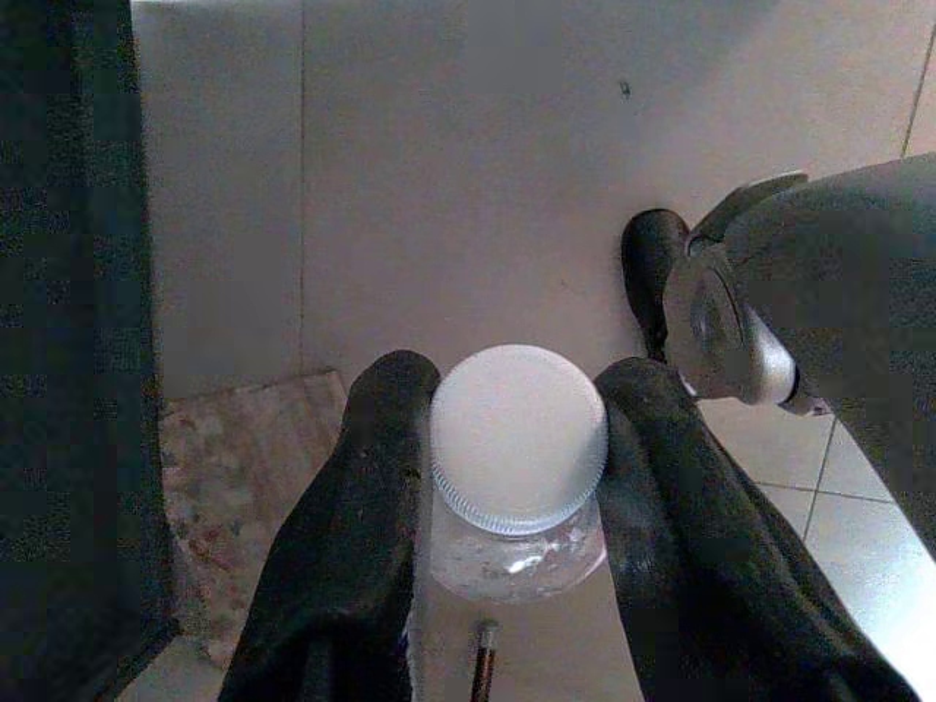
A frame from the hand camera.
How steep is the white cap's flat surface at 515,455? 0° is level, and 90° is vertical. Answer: 17 degrees
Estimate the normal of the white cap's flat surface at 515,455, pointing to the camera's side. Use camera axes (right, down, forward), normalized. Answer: x=-0.10, y=-0.08, z=-0.99
